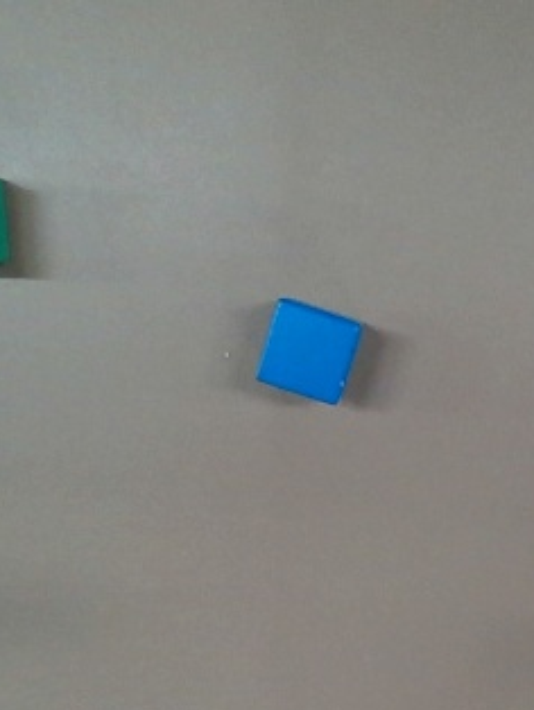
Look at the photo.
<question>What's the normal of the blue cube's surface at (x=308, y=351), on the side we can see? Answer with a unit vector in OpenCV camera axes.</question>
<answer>[-0.18, 0.03, -0.98]</answer>
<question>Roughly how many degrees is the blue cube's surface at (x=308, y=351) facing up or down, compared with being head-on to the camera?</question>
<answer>1 degree down.</answer>
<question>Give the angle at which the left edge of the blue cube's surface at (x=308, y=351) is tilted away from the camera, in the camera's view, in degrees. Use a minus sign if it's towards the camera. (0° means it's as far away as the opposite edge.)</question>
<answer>8</answer>
